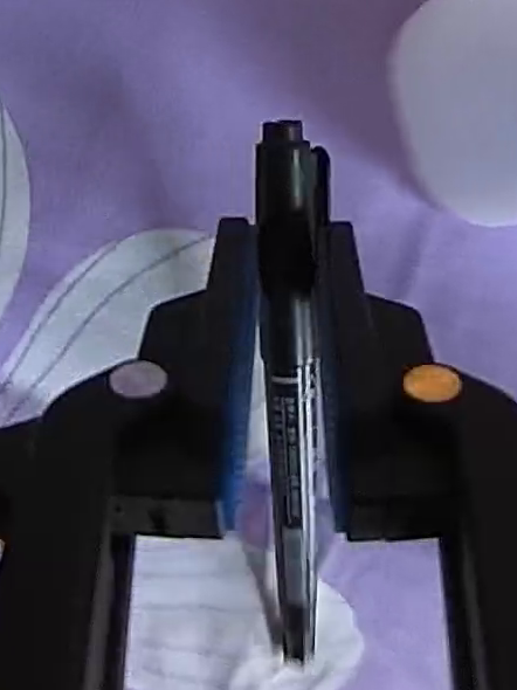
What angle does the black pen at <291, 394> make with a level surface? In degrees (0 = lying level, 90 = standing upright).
17 degrees
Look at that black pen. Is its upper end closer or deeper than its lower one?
closer
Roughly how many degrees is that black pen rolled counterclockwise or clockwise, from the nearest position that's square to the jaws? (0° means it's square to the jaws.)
1 degree counterclockwise
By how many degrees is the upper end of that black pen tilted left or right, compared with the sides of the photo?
1 degree left
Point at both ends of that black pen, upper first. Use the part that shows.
<287, 120> and <297, 662>
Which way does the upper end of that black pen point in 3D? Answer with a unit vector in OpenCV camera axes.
x=-0.03, y=-0.91, z=-0.42
